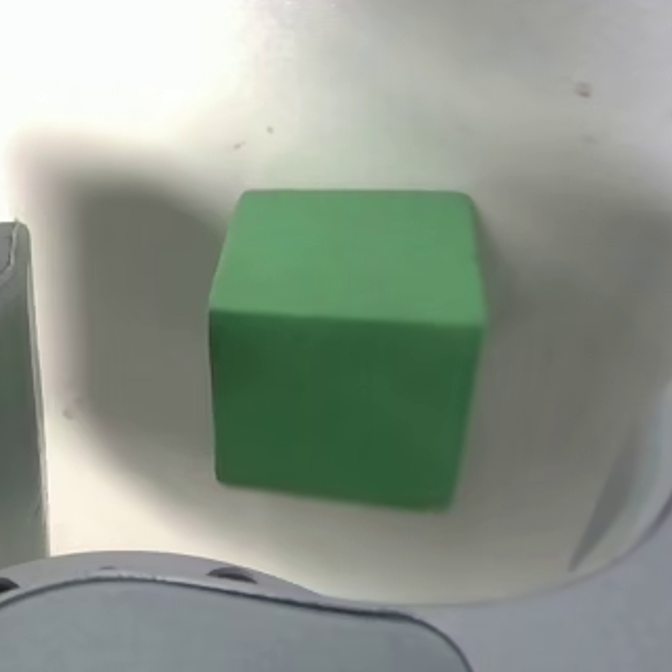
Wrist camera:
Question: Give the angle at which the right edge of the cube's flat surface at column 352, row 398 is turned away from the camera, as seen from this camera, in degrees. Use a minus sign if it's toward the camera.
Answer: -3

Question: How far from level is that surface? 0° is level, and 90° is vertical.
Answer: 2 degrees

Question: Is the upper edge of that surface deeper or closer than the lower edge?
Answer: closer

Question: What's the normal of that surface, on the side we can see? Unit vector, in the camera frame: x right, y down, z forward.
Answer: [-0.04, 0.55, -0.83]

